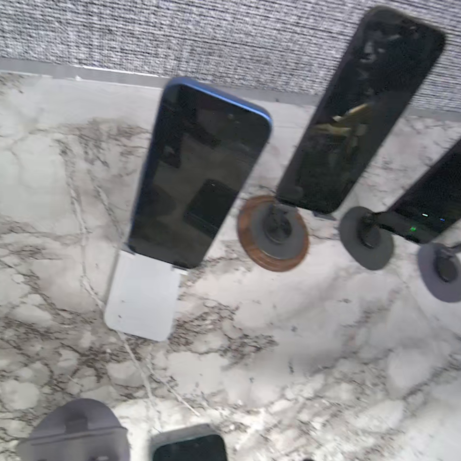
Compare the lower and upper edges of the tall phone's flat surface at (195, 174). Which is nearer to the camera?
upper
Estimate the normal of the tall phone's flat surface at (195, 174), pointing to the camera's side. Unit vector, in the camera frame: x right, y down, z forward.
x=-0.01, y=0.70, z=-0.71
